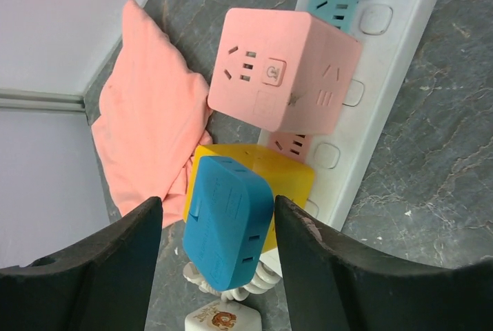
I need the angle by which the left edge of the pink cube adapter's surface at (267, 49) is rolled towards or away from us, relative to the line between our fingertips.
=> Away from us by 45 deg.
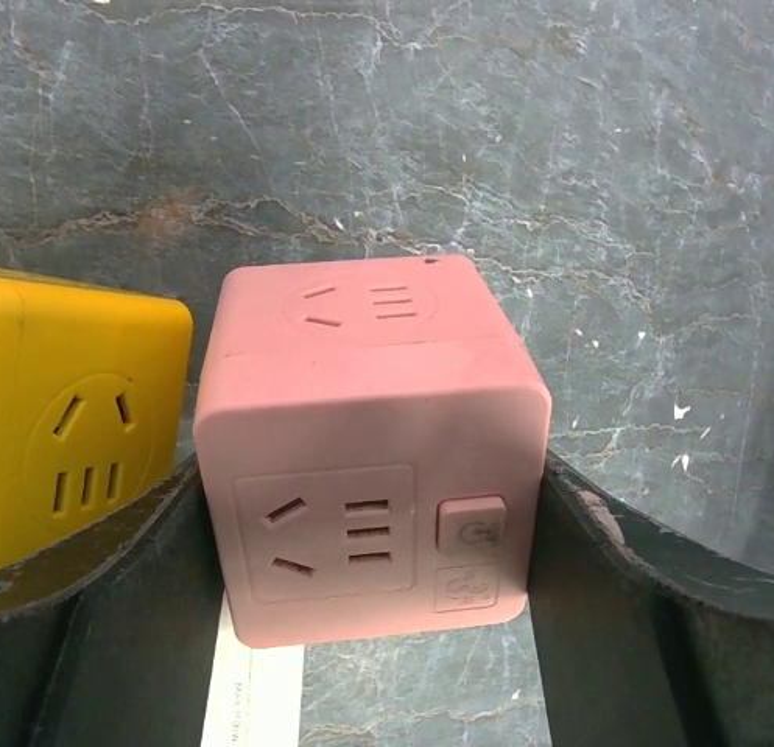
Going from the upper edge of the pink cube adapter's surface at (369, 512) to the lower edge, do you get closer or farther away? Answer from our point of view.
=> Farther away.
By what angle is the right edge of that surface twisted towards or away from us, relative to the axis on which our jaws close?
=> Away from us by 6 deg.
